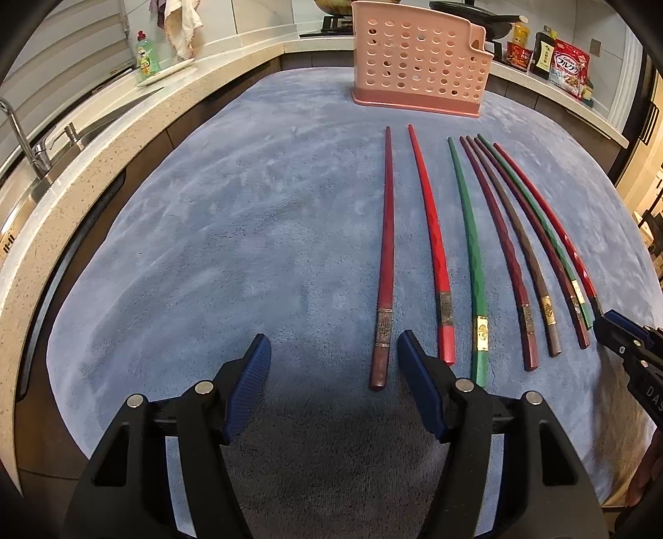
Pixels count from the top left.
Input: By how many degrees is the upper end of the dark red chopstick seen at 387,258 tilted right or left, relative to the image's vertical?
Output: right by 2°
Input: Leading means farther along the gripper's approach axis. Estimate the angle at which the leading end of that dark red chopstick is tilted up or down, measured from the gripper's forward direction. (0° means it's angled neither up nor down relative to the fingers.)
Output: up by 43°
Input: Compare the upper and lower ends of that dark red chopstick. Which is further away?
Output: the upper end
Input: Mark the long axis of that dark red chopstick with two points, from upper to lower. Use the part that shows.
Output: 387,126 and 376,390
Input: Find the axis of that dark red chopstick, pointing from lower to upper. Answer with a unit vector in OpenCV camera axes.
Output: [0.16, -0.84, 0.52]
